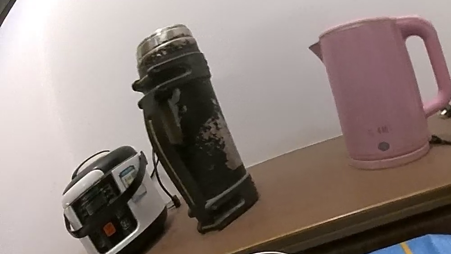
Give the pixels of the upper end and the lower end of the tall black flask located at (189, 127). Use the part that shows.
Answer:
(158, 29) and (231, 223)
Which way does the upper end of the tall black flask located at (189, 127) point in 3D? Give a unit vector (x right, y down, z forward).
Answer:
x=-0.38, y=-0.93, z=-0.04
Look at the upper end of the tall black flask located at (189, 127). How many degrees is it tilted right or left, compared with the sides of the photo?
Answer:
left by 21 deg
